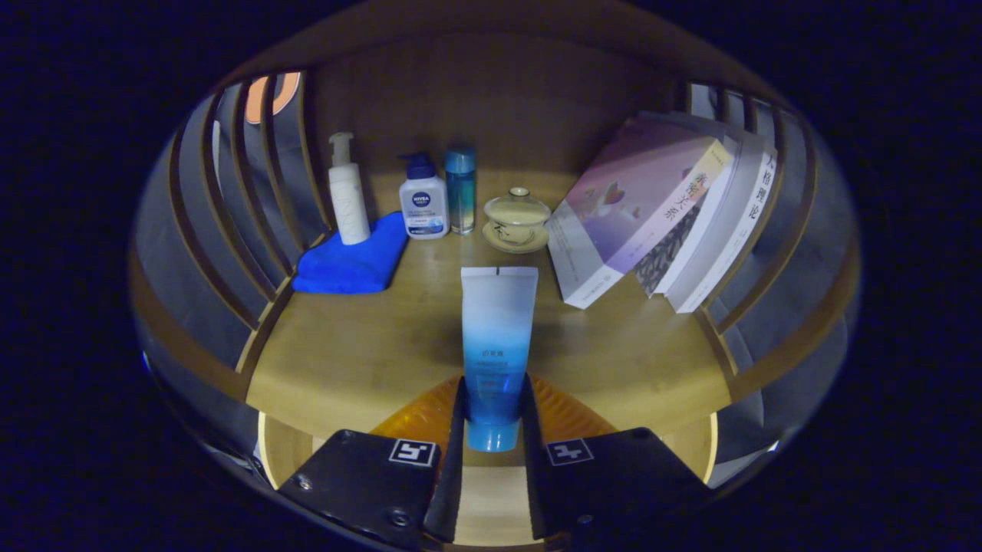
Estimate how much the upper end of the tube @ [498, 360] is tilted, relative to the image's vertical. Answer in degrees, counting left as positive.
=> -5
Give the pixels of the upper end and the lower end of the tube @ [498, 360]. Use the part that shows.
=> [505, 265] and [489, 452]
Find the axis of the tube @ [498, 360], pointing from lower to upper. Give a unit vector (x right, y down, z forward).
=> x=0.07, y=-1.00, z=-0.03
